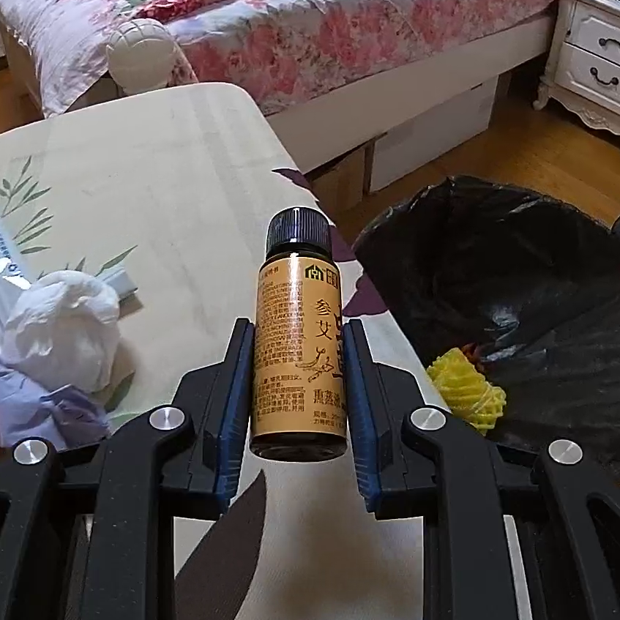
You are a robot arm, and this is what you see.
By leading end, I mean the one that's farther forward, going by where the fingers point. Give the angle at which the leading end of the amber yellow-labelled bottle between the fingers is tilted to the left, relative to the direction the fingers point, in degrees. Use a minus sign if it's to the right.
-2
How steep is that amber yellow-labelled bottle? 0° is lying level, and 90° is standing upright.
8 degrees
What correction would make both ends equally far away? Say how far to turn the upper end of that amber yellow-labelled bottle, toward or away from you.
Turn it 27 degrees toward me
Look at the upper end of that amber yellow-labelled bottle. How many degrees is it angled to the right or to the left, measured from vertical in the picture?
1 degree right
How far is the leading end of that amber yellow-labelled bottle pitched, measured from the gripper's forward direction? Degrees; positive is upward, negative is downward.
36
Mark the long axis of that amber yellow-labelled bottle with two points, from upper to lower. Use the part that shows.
301,207 and 295,461
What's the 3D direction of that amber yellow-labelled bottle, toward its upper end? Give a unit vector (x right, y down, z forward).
(0.01, -0.88, 0.47)
